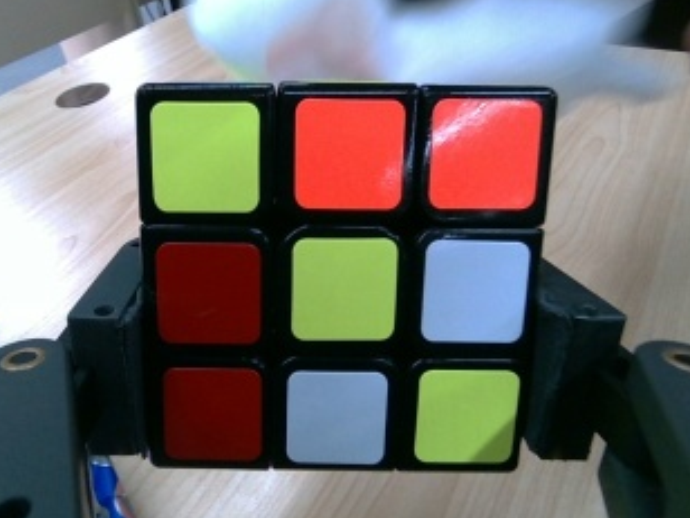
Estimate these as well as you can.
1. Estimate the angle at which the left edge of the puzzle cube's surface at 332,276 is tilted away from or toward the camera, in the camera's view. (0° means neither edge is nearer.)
5 degrees toward the camera
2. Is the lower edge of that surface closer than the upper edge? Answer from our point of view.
no
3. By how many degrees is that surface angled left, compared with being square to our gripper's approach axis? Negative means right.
2
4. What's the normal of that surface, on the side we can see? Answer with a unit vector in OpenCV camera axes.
[0.11, 0.14, -0.98]
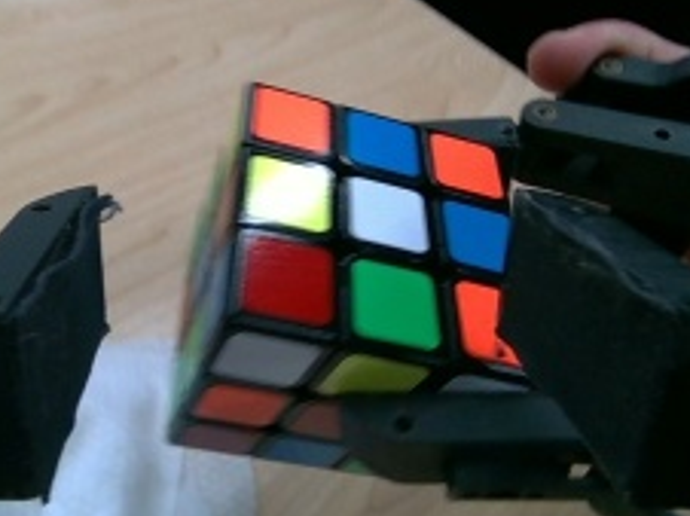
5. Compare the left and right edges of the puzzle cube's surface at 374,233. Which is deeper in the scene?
the right edge
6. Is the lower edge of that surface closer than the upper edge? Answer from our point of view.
yes
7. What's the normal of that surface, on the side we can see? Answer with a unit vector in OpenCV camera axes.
[0.38, -0.57, -0.73]
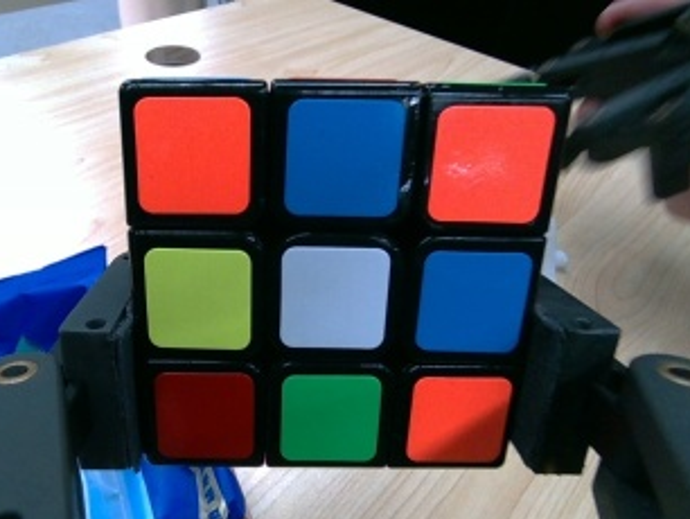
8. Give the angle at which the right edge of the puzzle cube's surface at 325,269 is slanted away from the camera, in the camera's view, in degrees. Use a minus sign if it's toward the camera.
5
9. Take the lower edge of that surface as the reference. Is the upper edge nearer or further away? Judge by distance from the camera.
nearer
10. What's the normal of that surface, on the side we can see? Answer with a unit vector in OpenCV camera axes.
[0.13, 0.26, -0.96]
